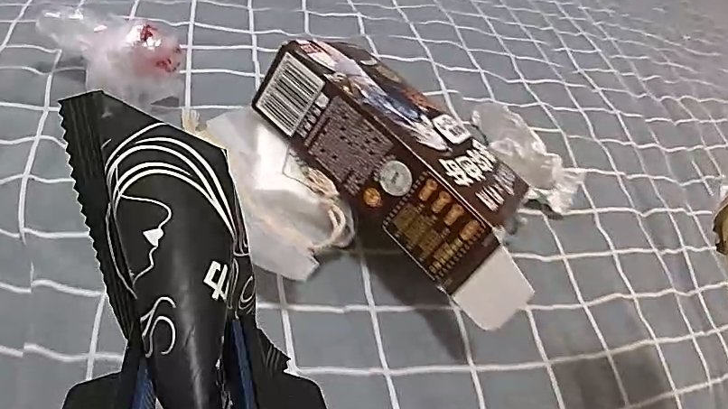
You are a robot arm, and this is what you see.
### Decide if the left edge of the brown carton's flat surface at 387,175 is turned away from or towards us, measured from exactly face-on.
away

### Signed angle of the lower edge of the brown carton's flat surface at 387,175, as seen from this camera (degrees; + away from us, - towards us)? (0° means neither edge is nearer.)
9

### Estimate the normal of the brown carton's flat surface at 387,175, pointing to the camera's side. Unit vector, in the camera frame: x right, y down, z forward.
[-0.41, 0.18, -0.89]

